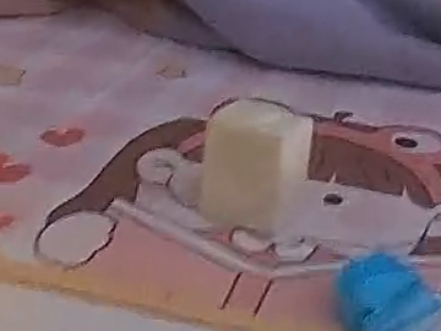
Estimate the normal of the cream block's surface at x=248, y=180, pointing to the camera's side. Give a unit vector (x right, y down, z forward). [-0.51, 0.34, -0.79]
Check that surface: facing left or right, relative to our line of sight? Left
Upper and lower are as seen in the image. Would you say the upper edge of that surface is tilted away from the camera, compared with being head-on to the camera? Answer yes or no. No
